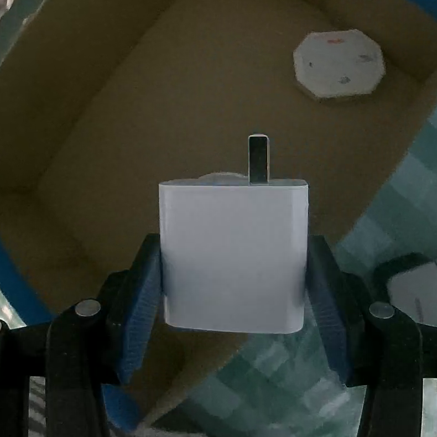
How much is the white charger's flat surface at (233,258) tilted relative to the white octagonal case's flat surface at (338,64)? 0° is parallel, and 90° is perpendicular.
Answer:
6 deg
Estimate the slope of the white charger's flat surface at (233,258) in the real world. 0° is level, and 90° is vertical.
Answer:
7 deg
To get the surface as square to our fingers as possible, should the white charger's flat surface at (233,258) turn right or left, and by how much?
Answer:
Turn it right by 5 deg
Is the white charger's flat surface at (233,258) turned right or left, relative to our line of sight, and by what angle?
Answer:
Left by 6 deg
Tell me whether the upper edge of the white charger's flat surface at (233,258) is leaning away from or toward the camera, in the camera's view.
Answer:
Toward
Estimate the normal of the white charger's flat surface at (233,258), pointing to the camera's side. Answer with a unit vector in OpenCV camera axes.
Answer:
x=-0.14, y=0.13, z=-0.98
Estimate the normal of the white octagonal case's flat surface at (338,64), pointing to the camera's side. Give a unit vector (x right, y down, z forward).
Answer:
x=-0.23, y=0.09, z=-0.97
